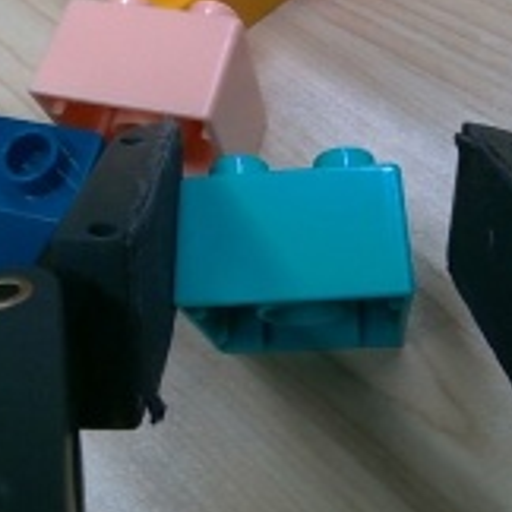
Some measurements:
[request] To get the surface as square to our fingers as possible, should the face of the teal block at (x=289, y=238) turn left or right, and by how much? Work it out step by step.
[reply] Normal (right, down, forward): (-0.16, -0.26, -0.95)
Fingers: (0.01, -0.44, 0.90)
Result: turn it right by 12 degrees
